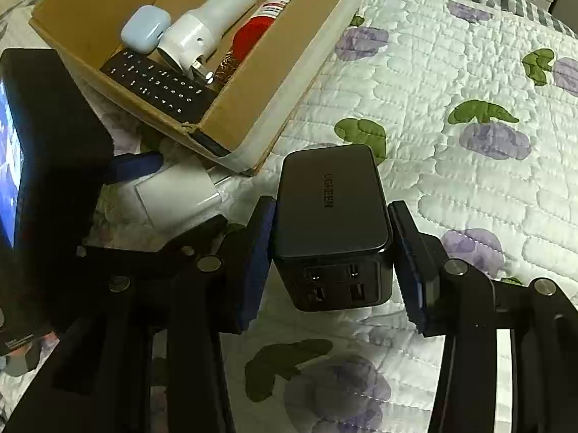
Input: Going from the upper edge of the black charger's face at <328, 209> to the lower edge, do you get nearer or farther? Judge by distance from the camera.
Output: Nearer.
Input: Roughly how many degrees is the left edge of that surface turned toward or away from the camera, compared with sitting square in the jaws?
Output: 8° away from the camera.
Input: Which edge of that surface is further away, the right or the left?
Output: The left edge.
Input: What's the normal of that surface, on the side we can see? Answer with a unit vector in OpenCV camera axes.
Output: (-0.22, -0.71, -0.67)
